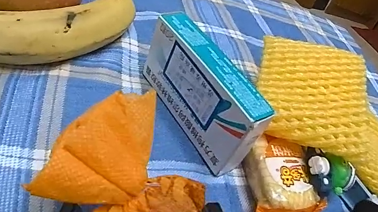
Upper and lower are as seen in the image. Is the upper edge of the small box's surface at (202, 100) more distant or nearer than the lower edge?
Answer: nearer
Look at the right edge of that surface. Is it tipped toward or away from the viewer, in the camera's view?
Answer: toward
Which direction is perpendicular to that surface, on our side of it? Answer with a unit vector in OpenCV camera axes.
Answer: [-0.78, 0.21, -0.59]
